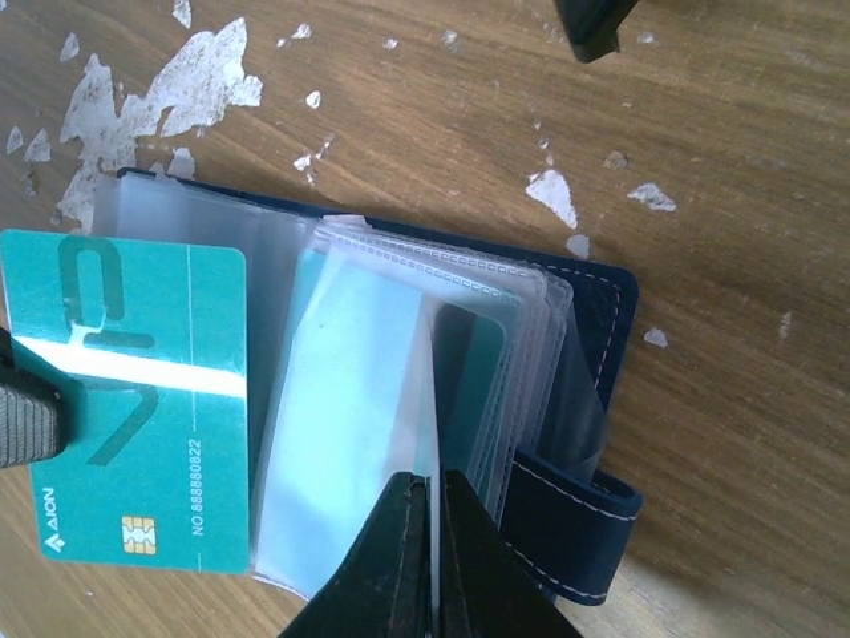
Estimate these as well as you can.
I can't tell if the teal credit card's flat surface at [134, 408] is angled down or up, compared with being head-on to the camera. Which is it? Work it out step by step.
Normal (right, down, forward): x=0.01, y=0.25, z=-0.97
Result: Down.

